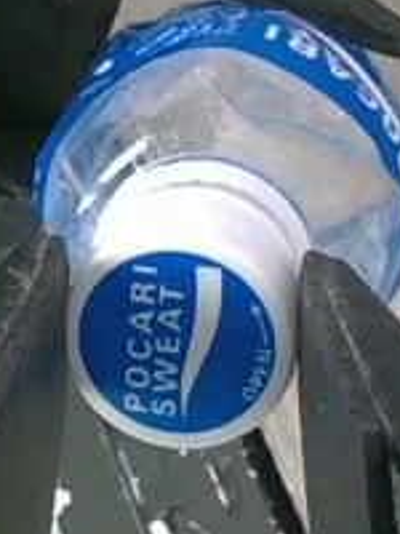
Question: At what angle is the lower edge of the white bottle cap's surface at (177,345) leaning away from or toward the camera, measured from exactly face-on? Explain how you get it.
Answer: Normal (right, down, forward): (-0.09, 0.37, -0.93)
Result: Away from the camera by 25°

